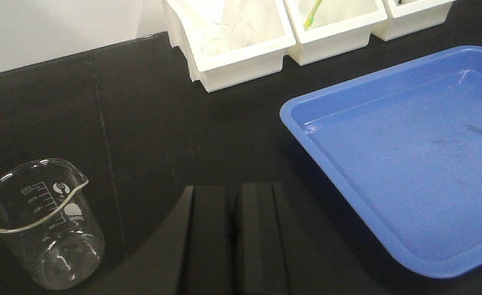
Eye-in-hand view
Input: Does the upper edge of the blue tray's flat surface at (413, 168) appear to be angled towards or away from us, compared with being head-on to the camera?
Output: away from us
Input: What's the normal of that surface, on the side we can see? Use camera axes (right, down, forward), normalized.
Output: x=-0.08, y=-0.72, z=-0.69
